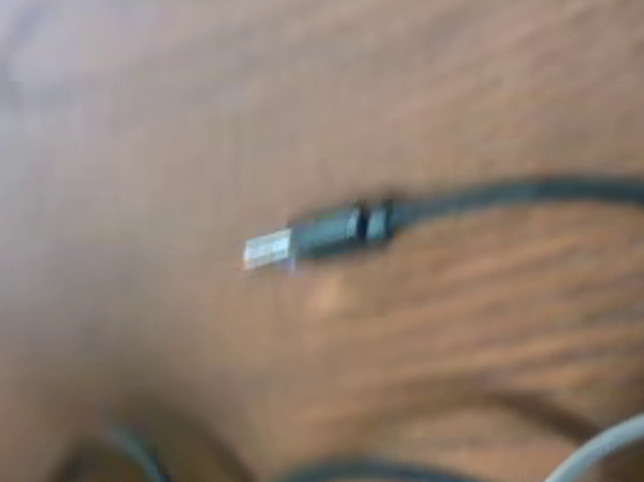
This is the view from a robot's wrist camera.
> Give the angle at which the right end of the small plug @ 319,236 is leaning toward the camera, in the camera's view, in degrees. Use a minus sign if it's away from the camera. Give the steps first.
Ends: right 394,217; left 241,256
Axis, left to right (right, down, forward): (0.68, -0.18, -0.71)
Result: 46
